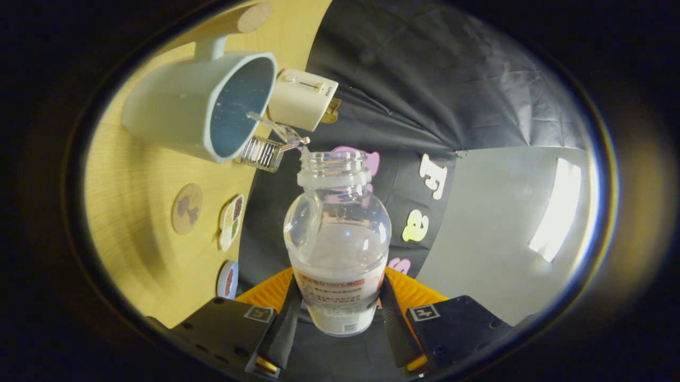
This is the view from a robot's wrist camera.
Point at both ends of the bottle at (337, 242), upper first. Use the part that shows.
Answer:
(335, 146) and (342, 336)
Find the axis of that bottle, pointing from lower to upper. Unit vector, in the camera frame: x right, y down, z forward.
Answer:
(-0.02, -1.00, 0.00)
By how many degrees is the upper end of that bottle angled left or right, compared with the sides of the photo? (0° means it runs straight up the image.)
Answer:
2° left
